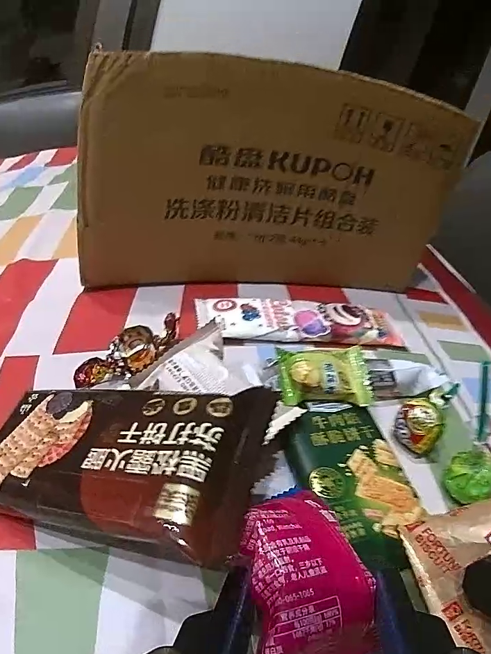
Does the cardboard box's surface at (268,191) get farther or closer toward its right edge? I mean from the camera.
farther

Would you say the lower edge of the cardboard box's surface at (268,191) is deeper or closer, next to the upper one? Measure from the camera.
deeper

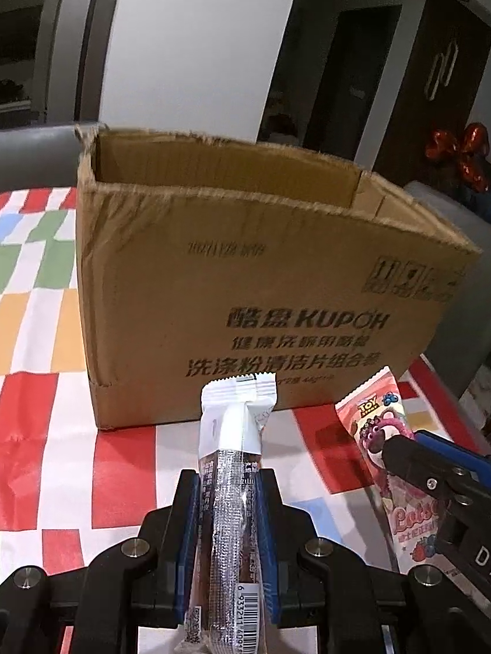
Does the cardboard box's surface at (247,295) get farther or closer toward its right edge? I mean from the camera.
farther

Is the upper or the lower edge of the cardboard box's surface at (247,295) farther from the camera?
the lower edge

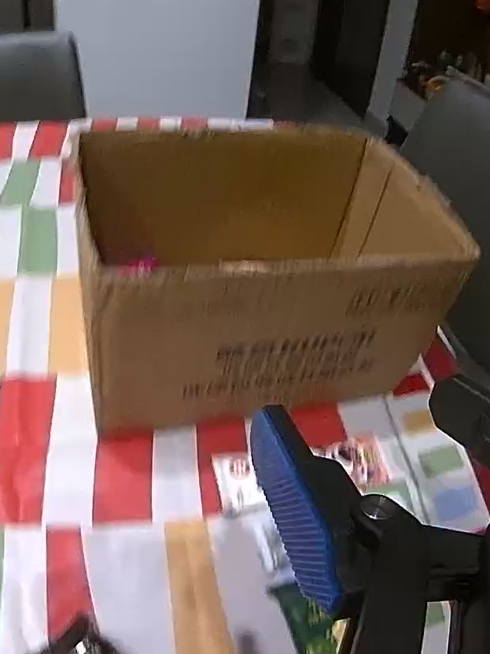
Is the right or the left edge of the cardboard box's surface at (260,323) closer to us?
the left edge

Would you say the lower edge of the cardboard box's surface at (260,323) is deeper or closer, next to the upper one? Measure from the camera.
deeper

